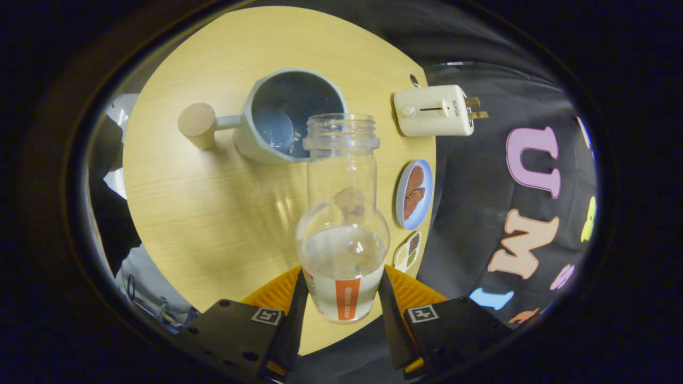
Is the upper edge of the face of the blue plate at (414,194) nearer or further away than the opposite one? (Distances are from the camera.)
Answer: nearer
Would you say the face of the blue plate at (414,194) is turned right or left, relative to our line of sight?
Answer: right
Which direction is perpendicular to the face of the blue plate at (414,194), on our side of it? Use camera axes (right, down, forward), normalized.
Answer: (0.66, 0.11, -0.74)
